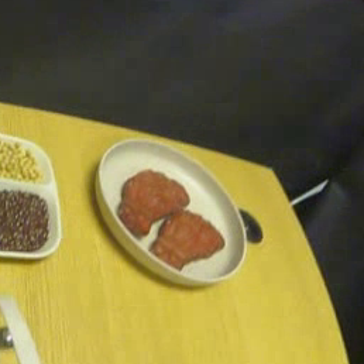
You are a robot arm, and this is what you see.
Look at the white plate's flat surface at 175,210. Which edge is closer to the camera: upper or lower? Lower
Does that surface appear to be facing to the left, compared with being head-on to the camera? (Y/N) N
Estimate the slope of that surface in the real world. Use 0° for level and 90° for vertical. 1°
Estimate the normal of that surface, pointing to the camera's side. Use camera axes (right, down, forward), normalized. (0.58, -0.63, -0.52)
